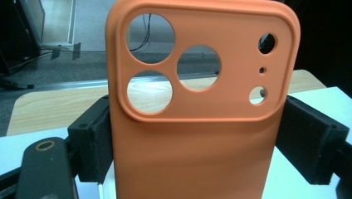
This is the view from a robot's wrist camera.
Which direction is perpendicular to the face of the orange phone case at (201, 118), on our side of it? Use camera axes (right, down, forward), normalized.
[0.10, 0.31, -0.95]

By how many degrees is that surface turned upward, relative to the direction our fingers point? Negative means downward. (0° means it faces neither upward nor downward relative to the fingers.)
0

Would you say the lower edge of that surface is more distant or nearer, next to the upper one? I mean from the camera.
more distant

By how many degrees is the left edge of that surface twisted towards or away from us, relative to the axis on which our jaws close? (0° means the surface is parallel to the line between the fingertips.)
6° towards us

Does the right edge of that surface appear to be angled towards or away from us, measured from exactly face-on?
away from us

